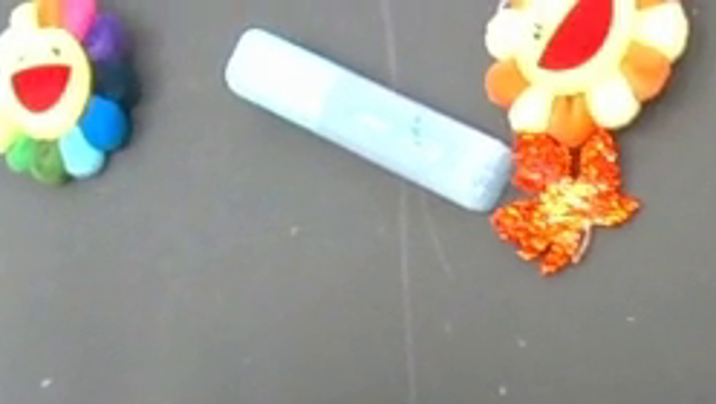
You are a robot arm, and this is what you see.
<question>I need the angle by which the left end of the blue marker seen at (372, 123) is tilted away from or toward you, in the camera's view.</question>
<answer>away by 37 degrees</answer>
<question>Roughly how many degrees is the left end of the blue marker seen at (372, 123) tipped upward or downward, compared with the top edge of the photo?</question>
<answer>up by 26 degrees</answer>
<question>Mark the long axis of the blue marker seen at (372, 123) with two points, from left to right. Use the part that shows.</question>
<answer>(230, 54) and (504, 187)</answer>
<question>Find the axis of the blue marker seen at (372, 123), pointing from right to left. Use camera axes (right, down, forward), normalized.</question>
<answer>(-0.74, -0.34, 0.58)</answer>
